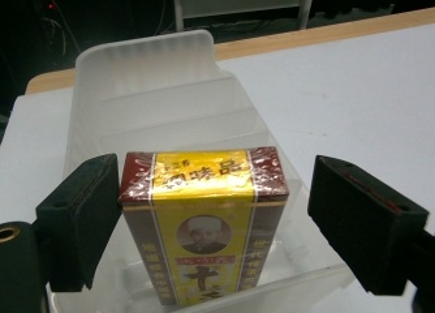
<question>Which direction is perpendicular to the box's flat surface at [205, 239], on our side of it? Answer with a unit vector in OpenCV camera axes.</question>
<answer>x=0.08, y=0.70, z=-0.71</answer>
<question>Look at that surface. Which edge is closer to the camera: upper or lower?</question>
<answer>upper</answer>
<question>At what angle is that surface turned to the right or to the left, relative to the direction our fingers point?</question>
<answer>0 deg</answer>
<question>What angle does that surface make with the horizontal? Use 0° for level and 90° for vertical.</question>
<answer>88 deg</answer>
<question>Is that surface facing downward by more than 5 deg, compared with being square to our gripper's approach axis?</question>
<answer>yes</answer>
